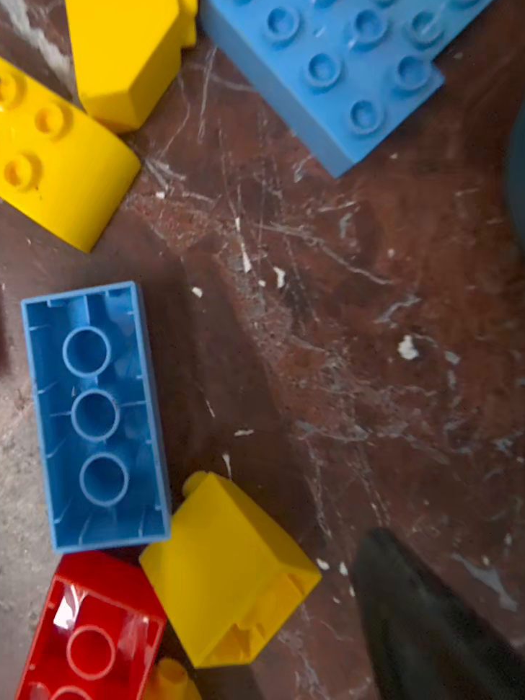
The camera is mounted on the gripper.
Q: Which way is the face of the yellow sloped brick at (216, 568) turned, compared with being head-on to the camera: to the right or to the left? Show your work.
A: Normal (right, down, forward): (-0.29, -0.34, -0.89)
Result: left
